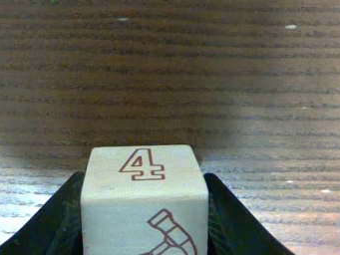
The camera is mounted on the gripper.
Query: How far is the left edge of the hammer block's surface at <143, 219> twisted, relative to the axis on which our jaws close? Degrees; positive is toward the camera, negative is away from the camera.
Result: 0
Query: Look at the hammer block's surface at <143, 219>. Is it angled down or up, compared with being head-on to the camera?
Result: Down
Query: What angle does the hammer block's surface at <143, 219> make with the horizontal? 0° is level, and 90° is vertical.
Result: 4°
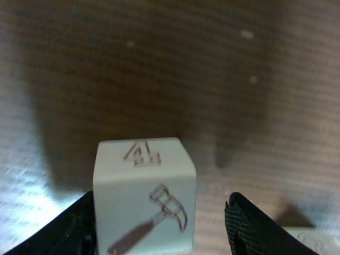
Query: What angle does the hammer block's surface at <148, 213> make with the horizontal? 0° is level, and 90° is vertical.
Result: 7°
